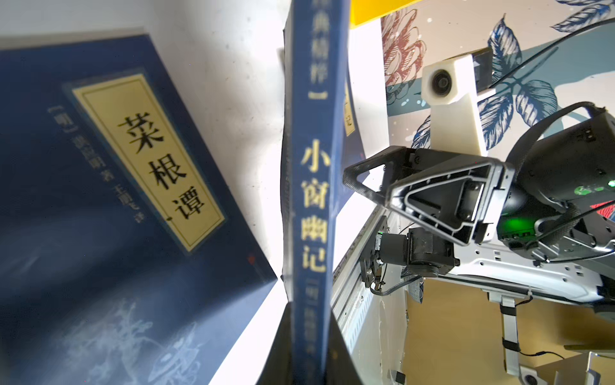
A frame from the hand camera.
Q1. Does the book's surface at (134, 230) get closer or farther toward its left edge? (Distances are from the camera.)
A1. Closer.

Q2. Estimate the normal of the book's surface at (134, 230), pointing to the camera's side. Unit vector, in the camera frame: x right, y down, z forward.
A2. (0.80, 0.03, -0.60)

